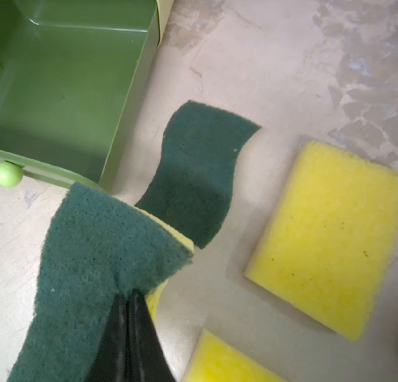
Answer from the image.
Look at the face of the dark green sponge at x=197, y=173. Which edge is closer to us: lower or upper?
lower
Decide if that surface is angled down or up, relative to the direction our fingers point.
up
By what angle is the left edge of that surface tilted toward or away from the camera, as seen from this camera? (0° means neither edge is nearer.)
6° toward
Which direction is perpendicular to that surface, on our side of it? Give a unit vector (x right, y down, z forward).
(0.12, -0.26, -0.96)
